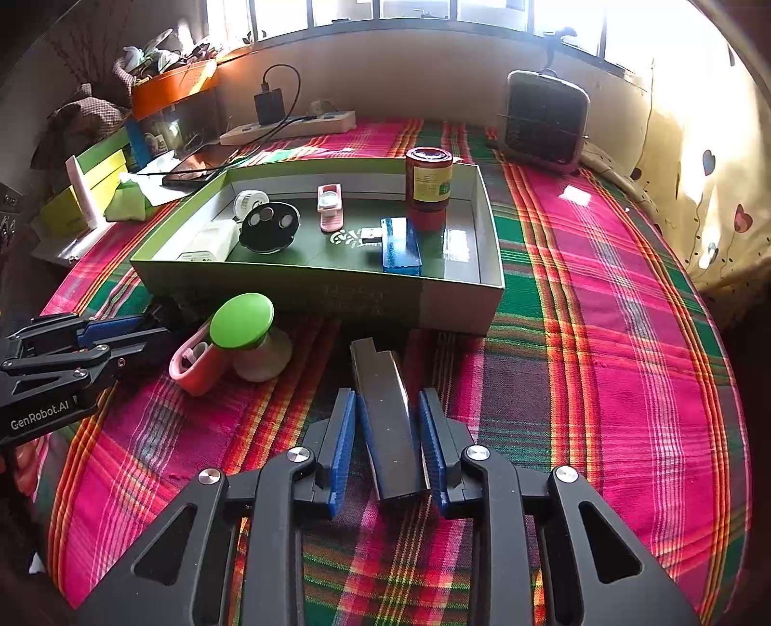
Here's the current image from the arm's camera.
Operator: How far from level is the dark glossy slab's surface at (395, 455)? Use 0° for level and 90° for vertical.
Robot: 8 deg
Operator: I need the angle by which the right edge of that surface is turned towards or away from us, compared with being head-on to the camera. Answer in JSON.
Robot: {"direction": "towards", "degrees": 5}
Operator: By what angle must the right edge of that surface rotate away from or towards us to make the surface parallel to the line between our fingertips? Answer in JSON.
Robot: {"turn": "away", "degrees": 7}
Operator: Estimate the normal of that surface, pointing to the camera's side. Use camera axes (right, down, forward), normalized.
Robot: [-0.11, -0.56, -0.82]
